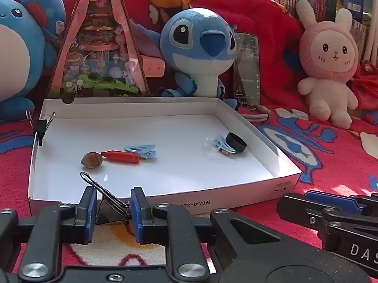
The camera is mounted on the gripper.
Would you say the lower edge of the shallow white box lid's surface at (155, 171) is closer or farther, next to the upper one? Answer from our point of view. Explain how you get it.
Normal (right, down, forward): [0.21, -0.85, -0.49]
Result: closer
